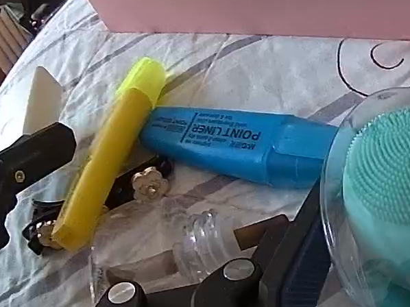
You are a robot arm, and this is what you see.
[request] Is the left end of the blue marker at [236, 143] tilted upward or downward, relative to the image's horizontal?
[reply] up
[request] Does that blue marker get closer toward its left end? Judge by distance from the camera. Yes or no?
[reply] no
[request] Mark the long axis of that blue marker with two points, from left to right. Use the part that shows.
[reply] [141, 125] and [333, 158]
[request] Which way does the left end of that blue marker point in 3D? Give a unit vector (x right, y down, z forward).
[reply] (-0.71, -0.13, 0.69)
